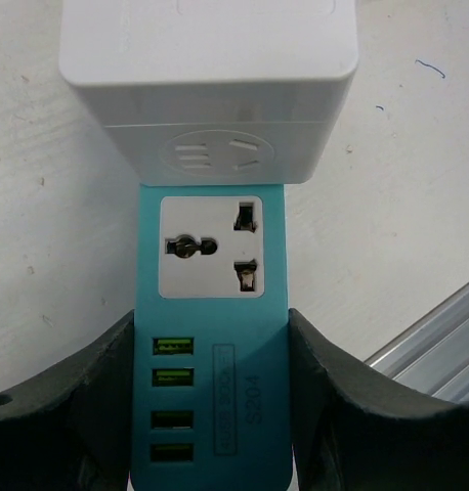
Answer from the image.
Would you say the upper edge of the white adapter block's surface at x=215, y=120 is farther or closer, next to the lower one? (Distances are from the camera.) closer
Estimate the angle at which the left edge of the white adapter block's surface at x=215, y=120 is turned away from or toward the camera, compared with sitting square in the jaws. 3° toward
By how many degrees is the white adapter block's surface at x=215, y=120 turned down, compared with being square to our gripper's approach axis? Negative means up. 30
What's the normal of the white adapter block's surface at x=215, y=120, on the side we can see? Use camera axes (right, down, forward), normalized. (0.04, 0.98, -0.20)
